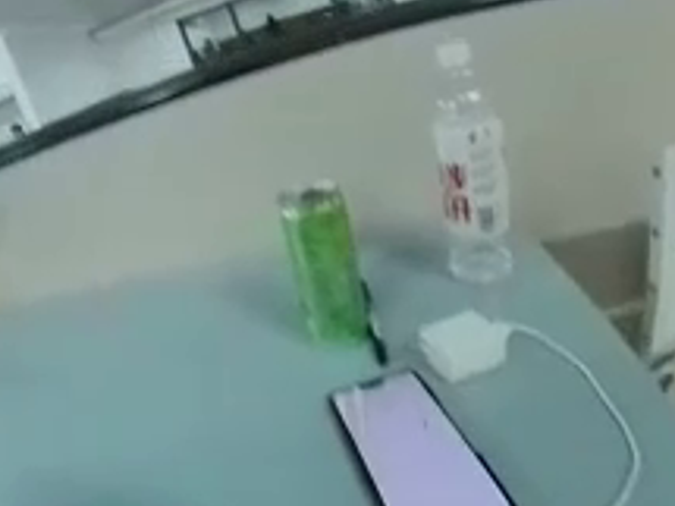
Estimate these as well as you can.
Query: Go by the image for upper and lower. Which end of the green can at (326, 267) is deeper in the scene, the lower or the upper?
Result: Lower
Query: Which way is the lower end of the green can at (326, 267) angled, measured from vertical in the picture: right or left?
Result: Right
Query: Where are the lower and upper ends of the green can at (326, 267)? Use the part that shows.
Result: (344, 347) and (305, 188)
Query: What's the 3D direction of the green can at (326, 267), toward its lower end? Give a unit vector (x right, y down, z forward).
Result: x=0.21, y=0.88, z=0.42
